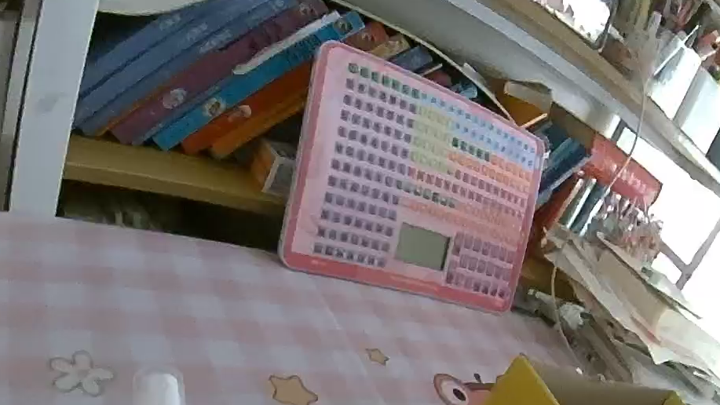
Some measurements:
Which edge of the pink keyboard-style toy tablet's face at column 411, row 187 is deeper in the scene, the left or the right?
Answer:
The right edge.
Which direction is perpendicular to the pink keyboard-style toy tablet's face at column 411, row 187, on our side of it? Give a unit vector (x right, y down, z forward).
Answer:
x=0.55, y=0.08, z=-0.83
